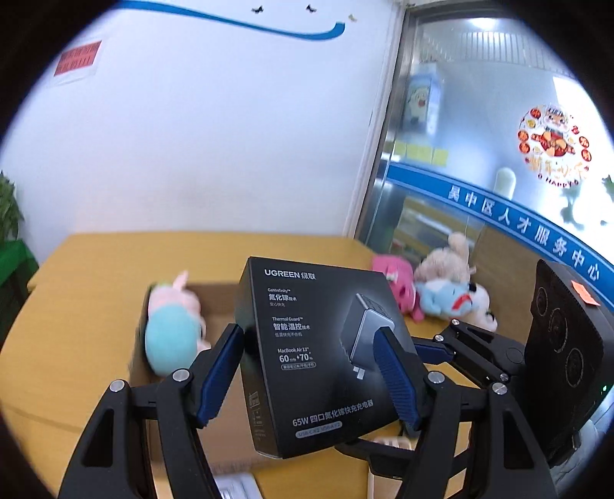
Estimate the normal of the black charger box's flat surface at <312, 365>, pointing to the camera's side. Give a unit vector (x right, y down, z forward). (0.43, -0.57, -0.70)
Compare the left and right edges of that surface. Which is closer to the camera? left
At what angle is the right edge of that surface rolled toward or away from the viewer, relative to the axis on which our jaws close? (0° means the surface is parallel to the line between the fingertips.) 25° away
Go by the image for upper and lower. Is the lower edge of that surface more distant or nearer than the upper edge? nearer
